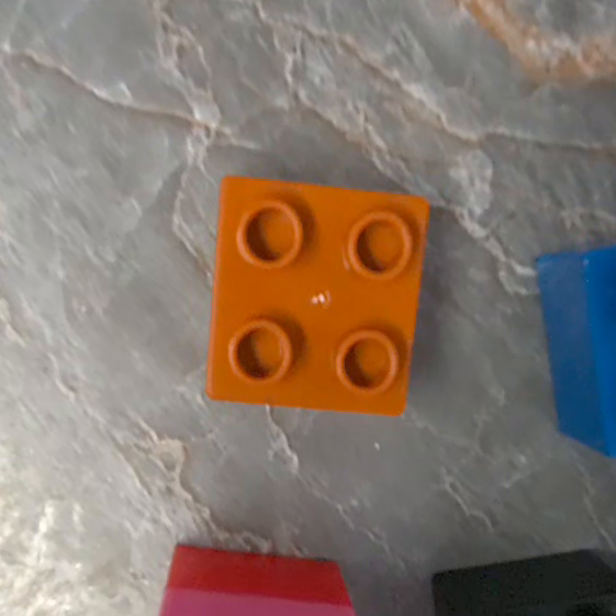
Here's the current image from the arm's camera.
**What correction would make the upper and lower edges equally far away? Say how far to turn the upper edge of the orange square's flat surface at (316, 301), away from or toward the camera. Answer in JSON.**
{"turn": "away", "degrees": 3}

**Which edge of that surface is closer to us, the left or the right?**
The left edge

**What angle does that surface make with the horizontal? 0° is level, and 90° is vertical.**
3 degrees

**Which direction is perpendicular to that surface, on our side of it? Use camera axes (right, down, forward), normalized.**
[0.15, 0.06, -0.99]

